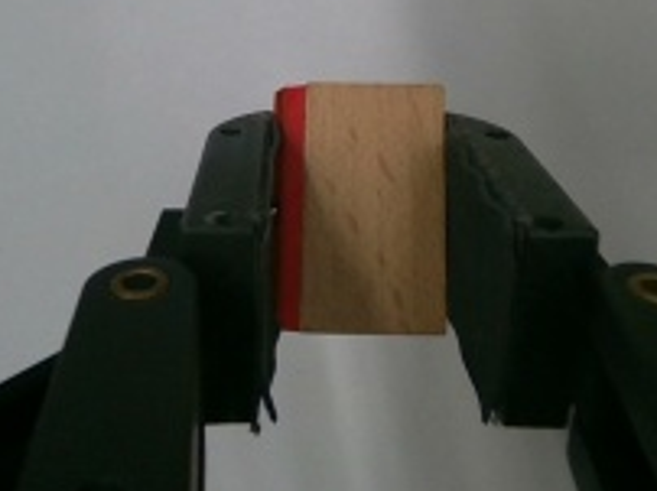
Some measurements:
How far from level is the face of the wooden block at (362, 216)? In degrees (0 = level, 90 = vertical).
4°
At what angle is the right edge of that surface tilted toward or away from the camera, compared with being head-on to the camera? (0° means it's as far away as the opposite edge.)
4° away from the camera
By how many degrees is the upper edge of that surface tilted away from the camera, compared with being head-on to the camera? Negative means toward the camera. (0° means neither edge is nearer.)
6
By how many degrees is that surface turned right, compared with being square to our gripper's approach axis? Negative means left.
-3
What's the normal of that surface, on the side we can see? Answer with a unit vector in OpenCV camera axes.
(0.02, -0.06, -1.00)
